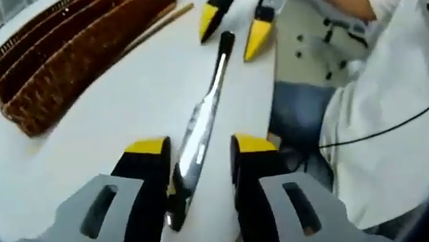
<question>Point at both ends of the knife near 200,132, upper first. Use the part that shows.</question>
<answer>229,32 and 166,228</answer>
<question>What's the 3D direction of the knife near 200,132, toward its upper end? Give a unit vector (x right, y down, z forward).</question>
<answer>x=0.22, y=-0.85, z=0.48</answer>
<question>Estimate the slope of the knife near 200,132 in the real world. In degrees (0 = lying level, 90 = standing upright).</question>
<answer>0 deg</answer>
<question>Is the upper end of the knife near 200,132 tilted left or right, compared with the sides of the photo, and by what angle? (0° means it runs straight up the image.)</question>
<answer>Right by 18 deg</answer>
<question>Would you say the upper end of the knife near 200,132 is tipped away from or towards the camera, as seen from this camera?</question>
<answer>Away from the camera</answer>
